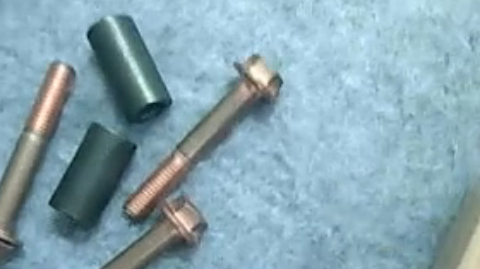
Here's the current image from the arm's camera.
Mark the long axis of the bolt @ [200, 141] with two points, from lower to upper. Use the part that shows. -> [129, 215] and [271, 67]
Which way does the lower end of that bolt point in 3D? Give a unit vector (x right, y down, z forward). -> (-0.69, 0.72, -0.05)
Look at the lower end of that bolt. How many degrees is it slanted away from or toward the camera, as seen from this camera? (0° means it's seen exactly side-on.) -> 0°
